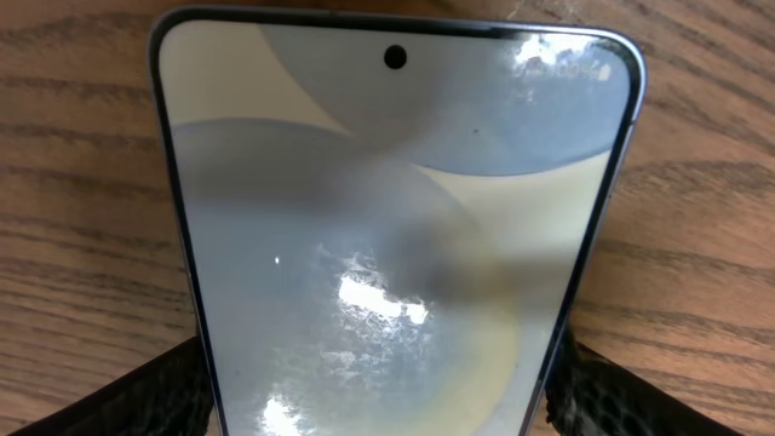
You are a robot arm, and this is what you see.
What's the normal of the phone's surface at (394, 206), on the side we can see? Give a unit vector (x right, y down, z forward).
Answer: (-0.03, 0.44, -0.90)
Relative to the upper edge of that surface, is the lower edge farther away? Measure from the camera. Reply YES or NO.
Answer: YES
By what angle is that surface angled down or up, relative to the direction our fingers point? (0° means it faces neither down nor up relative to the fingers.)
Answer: 0°
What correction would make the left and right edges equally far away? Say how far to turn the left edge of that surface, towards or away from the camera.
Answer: turn it towards the camera by 1°
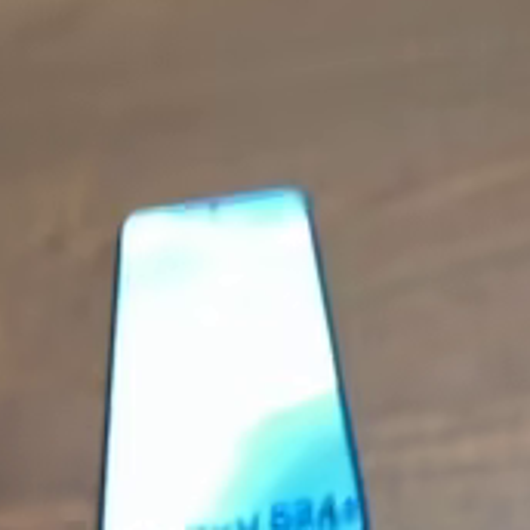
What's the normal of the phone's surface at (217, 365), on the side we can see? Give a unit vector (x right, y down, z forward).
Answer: (-0.13, -0.73, -0.67)
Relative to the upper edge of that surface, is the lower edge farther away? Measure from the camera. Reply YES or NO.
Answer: NO
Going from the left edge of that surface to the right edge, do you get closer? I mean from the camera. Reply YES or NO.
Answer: YES
